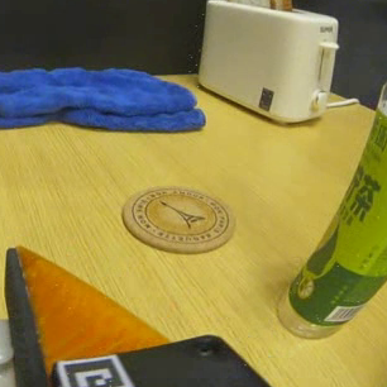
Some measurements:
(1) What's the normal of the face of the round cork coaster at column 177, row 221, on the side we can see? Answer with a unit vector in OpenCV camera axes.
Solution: [0.21, -0.81, -0.54]
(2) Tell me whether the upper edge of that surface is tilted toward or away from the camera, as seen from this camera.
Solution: away
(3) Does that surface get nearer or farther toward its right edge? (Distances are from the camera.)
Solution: farther
